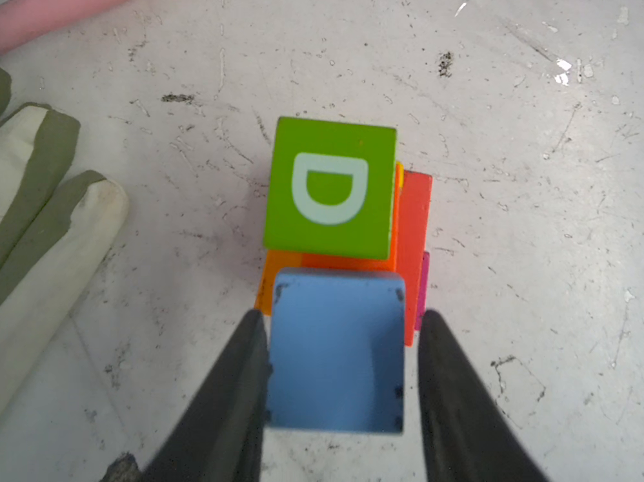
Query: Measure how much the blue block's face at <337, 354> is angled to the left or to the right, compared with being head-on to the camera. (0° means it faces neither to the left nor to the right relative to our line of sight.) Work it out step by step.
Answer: Normal (right, down, forward): (-0.05, 0.05, -1.00)
Result: To the left by 1 degree.
